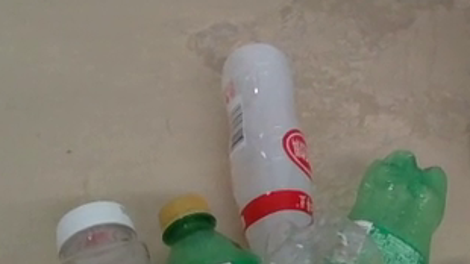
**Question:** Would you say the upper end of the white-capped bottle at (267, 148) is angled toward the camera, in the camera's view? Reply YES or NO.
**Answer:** NO

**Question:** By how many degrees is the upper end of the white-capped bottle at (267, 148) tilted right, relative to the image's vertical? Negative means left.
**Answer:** -7

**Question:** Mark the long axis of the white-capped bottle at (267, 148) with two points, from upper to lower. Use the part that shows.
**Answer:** (255, 44) and (280, 254)

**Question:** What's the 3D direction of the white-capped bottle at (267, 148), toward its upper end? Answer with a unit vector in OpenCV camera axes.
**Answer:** [-0.07, -0.84, 0.54]

